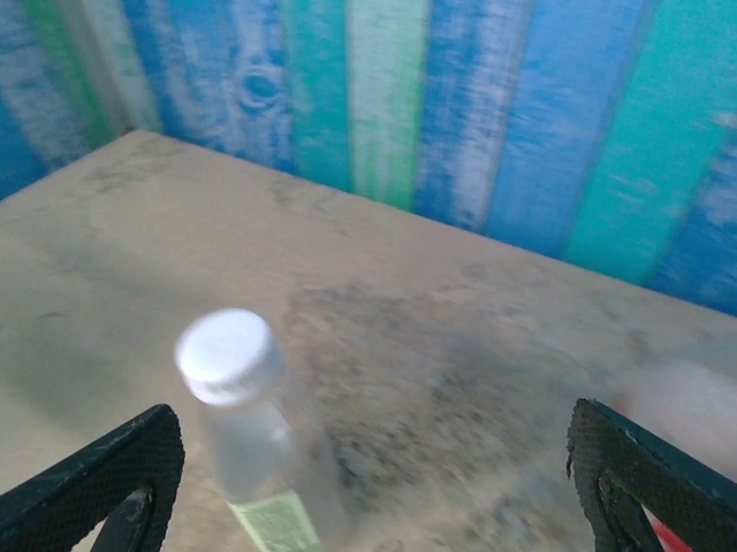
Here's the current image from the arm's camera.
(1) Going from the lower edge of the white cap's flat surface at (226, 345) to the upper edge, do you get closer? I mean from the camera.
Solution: No.
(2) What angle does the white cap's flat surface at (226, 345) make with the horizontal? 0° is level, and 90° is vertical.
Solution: 2°.
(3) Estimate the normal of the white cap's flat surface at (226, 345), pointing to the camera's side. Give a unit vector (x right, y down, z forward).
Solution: x=-0.01, y=-0.68, z=-0.73
